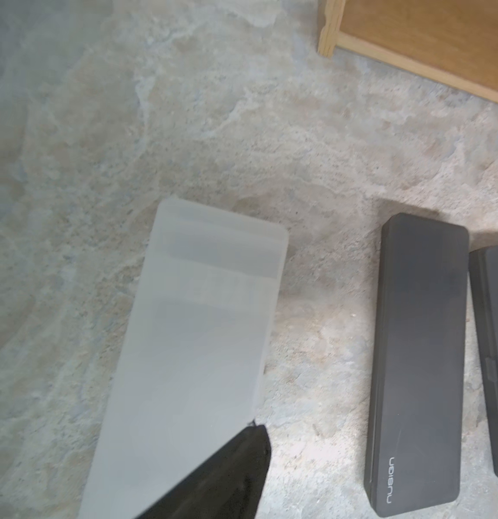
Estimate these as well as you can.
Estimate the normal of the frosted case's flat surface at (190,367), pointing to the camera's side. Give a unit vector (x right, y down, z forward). x=-0.05, y=-0.06, z=-1.00
